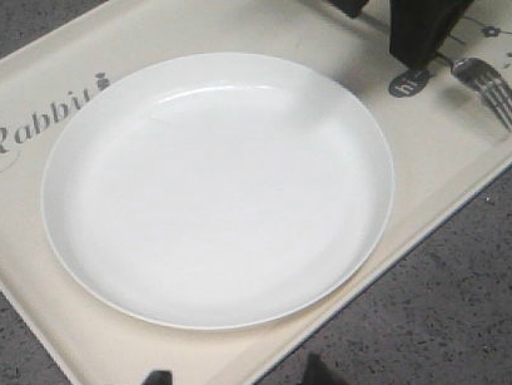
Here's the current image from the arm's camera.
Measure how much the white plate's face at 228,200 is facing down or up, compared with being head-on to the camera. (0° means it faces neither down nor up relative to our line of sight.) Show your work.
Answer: Normal (right, down, forward): (-0.03, -0.61, -0.79)
Result: up by 37°
